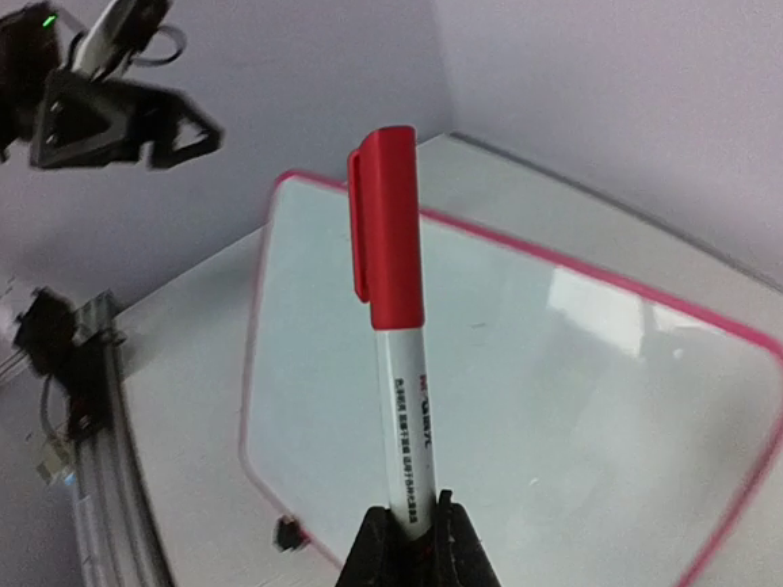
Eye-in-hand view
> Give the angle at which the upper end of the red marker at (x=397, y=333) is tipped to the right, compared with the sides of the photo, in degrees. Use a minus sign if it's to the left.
-6
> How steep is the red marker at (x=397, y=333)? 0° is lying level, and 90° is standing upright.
44°.
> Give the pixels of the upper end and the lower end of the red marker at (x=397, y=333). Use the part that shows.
(x=376, y=128) and (x=422, y=539)
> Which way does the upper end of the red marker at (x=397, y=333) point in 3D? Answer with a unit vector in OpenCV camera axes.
[-0.11, -0.99, 0.06]
